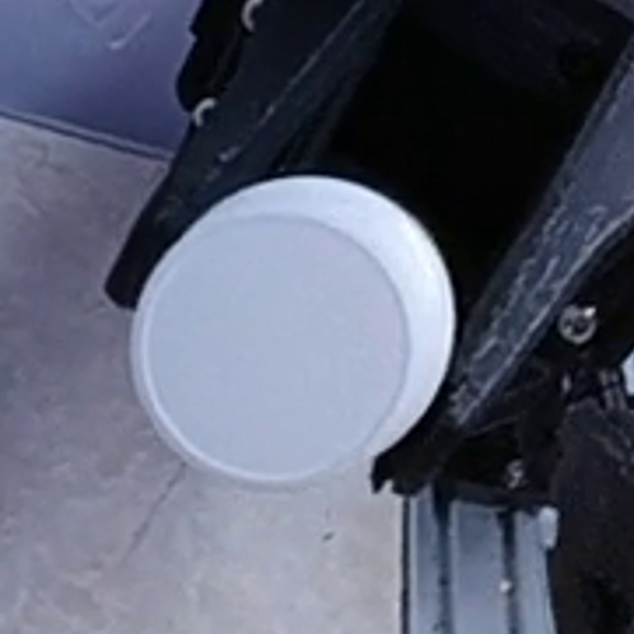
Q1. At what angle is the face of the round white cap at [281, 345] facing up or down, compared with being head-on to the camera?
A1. 10 degrees down.

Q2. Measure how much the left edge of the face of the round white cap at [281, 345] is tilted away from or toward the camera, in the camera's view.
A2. 7 degrees away from the camera.

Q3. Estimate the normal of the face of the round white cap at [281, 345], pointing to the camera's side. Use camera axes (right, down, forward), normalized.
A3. [-0.10, 0.15, -0.98]

